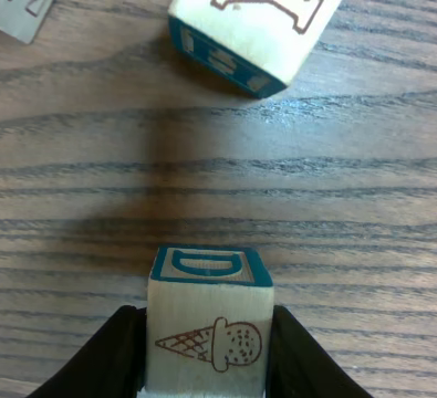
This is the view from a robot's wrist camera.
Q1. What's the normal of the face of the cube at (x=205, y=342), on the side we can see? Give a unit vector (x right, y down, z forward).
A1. (0.08, 0.02, -1.00)

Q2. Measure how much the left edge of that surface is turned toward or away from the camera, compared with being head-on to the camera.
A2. 2° toward the camera

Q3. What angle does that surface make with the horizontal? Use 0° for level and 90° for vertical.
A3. 8°

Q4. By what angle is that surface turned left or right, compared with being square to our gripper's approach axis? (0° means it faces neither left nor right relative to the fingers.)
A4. 1° right

